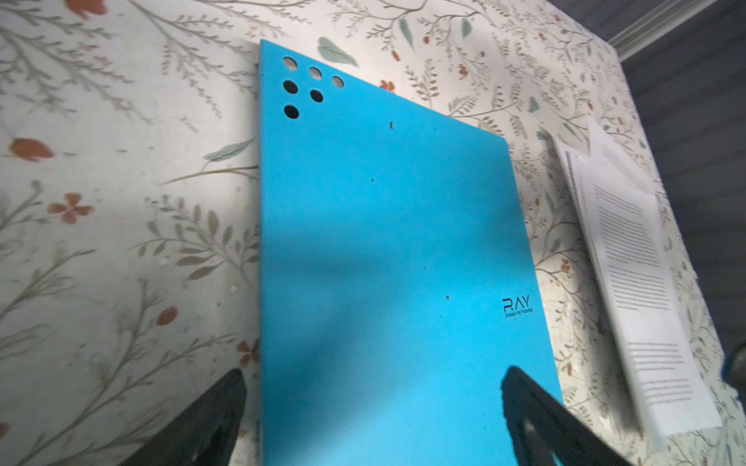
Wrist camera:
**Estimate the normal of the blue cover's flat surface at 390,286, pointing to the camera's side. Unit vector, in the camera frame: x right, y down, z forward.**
[0.48, -0.23, -0.84]

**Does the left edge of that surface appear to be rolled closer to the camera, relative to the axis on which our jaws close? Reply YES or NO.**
YES

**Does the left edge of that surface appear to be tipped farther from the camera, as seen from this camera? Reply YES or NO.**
NO

